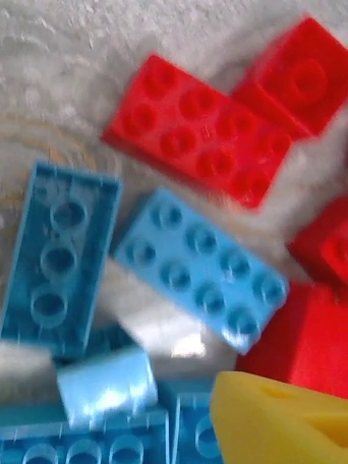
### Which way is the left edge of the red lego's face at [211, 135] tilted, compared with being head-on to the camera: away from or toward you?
toward me

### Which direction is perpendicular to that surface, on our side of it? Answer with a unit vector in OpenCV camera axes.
(0.37, 0.08, -0.93)

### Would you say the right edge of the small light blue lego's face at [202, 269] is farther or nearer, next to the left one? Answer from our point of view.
farther

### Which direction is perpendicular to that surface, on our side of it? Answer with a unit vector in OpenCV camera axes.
(0.39, 0.06, -0.92)

